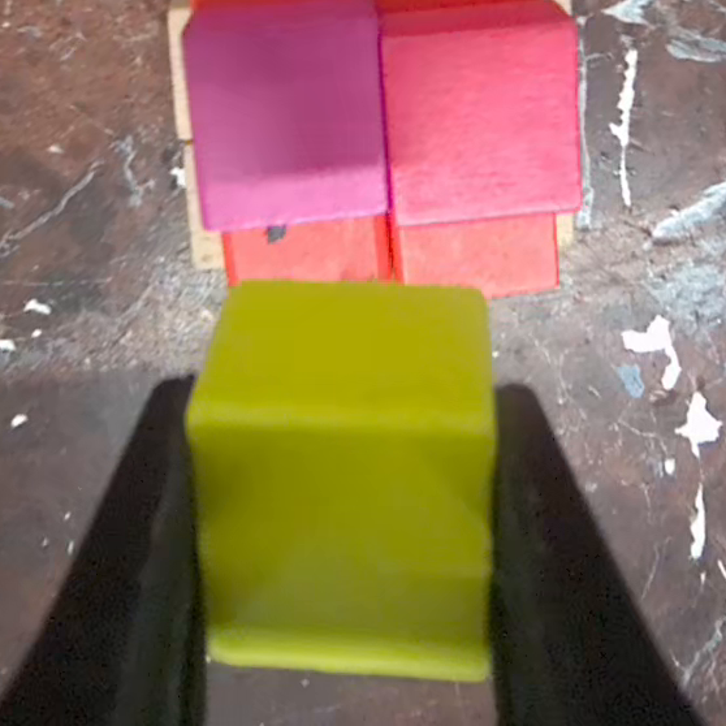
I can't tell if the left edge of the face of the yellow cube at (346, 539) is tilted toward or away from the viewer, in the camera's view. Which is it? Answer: away from the viewer
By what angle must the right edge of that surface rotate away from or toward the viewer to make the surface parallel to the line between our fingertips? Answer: turn it away from the viewer by 6 degrees
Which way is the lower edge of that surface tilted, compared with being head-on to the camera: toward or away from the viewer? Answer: away from the viewer
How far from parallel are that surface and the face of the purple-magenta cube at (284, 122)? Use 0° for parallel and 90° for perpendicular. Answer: 8 degrees
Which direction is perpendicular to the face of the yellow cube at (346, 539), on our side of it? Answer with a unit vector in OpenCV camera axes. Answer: [-0.10, 0.56, -0.82]
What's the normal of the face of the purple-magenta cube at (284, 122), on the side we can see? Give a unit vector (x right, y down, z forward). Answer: [0.04, 0.56, -0.82]
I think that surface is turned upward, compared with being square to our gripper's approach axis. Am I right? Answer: yes
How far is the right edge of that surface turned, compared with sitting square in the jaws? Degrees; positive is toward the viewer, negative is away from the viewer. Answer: -2
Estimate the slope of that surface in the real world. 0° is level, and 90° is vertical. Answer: 1 degree
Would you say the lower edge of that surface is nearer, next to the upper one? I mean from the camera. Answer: no
